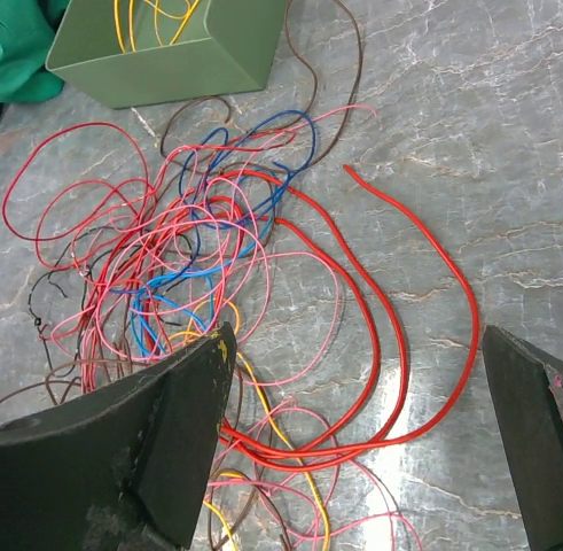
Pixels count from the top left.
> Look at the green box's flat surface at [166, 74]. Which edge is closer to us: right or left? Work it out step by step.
Normal (right, down, forward): x=-0.21, y=0.96, z=-0.16
Result: right
